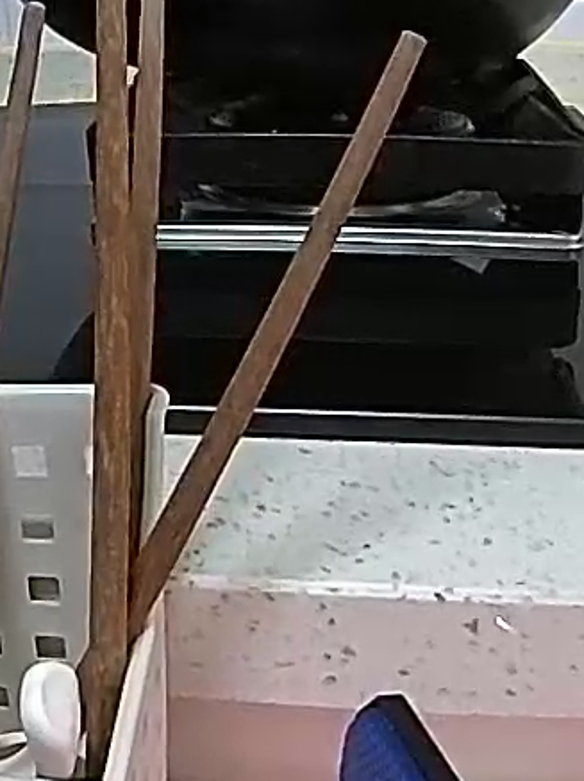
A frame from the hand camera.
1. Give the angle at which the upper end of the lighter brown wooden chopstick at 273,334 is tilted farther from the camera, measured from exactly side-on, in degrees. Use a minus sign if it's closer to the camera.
-3
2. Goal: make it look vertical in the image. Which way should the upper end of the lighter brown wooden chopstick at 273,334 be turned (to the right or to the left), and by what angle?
turn it 27° left
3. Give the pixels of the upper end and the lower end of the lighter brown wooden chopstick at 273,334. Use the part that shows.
416,34 and 118,630
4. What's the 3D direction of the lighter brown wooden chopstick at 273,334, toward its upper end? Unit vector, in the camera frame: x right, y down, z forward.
(0.46, -0.88, -0.09)
